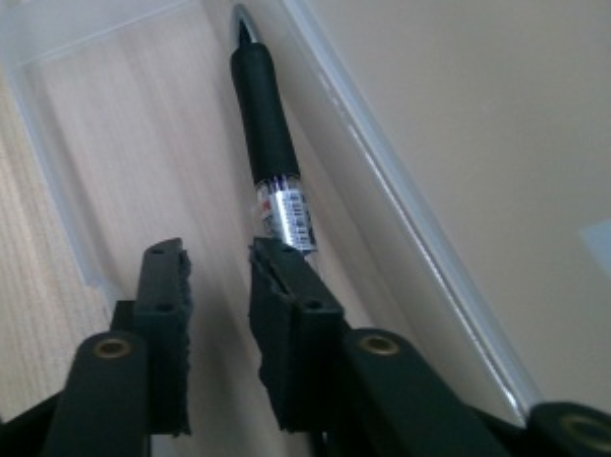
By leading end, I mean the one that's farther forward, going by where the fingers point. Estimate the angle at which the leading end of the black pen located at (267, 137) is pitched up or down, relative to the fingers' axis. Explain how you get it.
Ends: upper (238, 5); lower (294, 257)
Axis, lower to upper (right, down, forward): x=-0.21, y=-0.96, z=0.17
Fingers: x=-0.27, y=-0.26, z=0.93
Result: up by 62°

